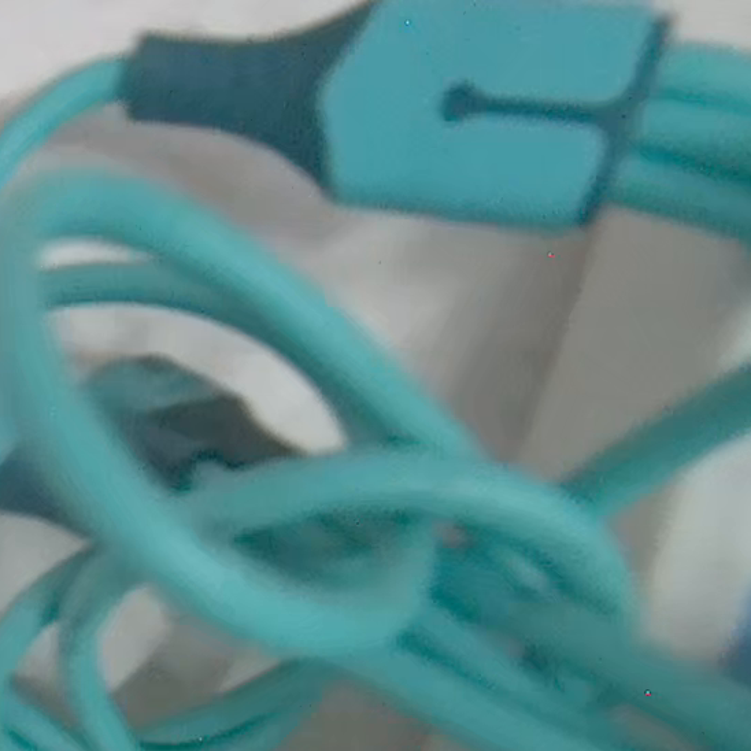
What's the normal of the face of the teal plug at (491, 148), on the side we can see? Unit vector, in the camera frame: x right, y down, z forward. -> [-0.07, 0.04, -1.00]
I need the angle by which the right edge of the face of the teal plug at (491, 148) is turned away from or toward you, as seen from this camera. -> 0 deg
